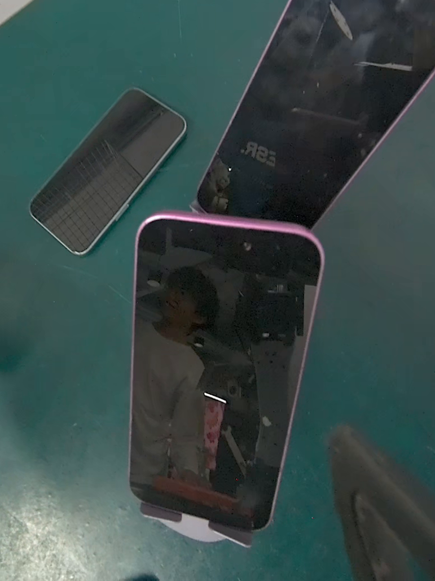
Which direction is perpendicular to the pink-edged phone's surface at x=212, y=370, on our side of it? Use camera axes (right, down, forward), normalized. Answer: x=-0.04, y=0.45, z=-0.89
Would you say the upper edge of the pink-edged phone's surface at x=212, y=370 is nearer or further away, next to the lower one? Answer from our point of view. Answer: nearer
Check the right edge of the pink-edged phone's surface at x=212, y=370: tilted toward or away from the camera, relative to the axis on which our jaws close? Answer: toward the camera
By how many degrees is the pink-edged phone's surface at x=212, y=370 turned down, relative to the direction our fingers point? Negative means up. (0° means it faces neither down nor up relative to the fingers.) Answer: -8
